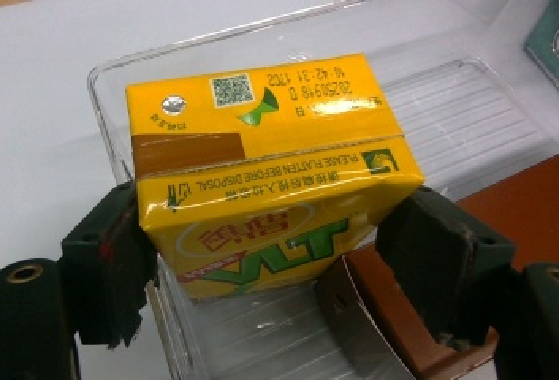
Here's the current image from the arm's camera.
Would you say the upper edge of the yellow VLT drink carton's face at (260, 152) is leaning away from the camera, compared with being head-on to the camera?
Yes
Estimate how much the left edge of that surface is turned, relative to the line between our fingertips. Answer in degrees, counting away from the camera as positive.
0
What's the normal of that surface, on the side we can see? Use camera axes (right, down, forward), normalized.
[0.11, -0.35, -0.93]
